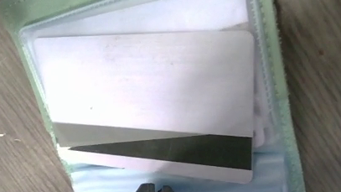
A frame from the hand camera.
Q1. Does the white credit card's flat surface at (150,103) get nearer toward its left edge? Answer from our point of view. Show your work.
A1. Normal (right, down, forward): [-0.35, 0.24, -0.90]
Result: no

